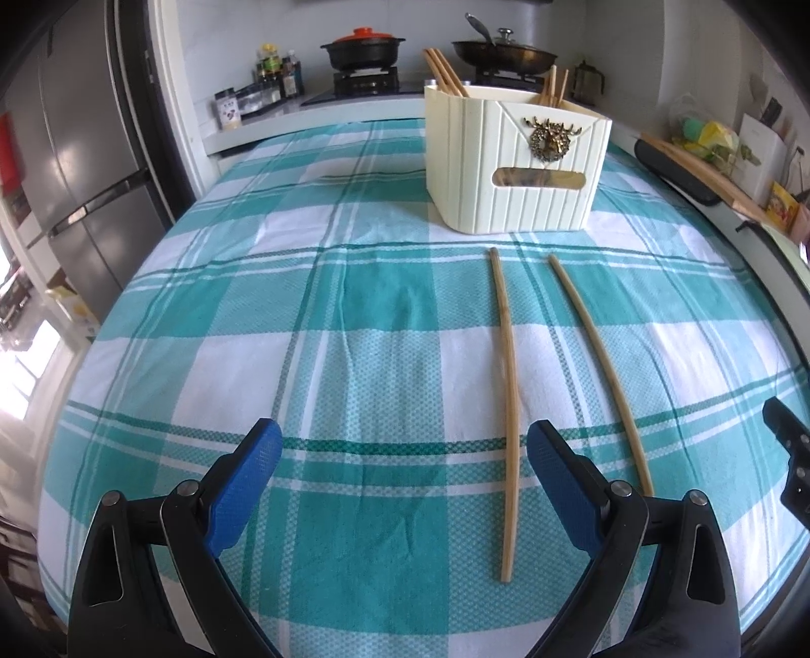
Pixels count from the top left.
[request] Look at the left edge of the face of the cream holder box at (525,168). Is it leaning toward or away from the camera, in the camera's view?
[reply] Toward
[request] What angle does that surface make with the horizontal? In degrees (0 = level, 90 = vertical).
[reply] 90°
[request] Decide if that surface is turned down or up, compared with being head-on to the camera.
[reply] Down
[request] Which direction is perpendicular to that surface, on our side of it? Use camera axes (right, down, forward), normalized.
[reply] [0.14, 0.76, -0.64]
